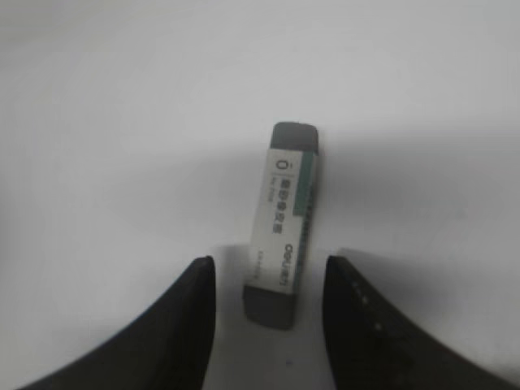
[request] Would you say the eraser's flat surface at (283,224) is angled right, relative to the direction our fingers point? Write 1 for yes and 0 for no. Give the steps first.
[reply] Normal (right, down, forward): (-0.42, -0.20, -0.88)
Fingers: (0.01, -0.39, 0.92)
Result: 0
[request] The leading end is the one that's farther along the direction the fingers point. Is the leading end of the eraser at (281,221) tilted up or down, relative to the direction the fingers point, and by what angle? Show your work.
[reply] Ends: upper (294,122); lower (267,326)
Axis, lower to upper (right, down, forward): (0.14, -0.98, 0.15)
Fingers: (0.01, -0.39, 0.92)
Result: Up by 58 degrees.
